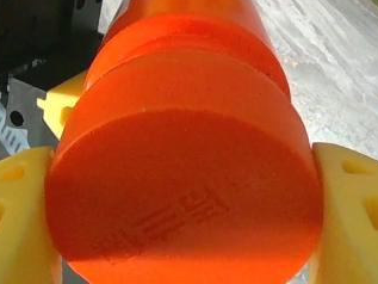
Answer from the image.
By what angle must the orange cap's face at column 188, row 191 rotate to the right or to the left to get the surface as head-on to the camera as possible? Turn it left by 1 degree.
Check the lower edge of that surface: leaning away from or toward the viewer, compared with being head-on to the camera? Away.
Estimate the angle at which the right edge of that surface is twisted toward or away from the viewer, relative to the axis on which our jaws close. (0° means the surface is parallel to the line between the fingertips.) 0 degrees.
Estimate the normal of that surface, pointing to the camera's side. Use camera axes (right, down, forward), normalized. [0.02, 0.59, -0.80]
